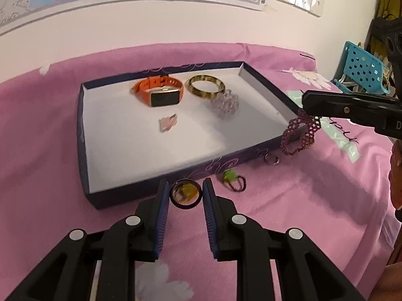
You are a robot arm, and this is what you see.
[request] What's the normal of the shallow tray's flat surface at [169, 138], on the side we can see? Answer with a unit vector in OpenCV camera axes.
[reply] x=0.16, y=-0.63, z=-0.76
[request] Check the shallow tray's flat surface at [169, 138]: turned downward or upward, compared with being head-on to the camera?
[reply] upward
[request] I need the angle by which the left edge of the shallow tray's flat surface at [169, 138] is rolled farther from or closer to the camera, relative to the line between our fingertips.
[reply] closer to the camera by 5 deg
